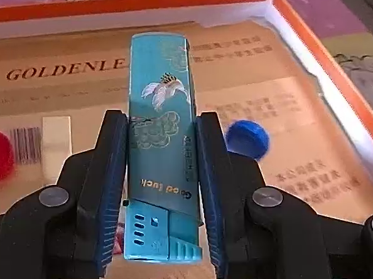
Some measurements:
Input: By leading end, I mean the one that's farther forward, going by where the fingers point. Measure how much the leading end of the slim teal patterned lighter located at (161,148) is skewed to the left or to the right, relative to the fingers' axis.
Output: left by 1 degree
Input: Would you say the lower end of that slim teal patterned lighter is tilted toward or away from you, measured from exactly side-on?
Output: toward
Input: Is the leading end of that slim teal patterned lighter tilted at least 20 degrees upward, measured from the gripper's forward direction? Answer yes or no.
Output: yes
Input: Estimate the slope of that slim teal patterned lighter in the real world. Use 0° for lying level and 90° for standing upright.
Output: 13 degrees
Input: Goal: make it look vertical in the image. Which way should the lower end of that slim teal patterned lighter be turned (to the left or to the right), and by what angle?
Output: turn it left by 1 degree
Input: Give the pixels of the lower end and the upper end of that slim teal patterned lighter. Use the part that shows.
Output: (163,263) and (159,32)
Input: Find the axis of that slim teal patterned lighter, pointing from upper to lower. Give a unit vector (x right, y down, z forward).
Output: [0.04, 0.93, -0.36]
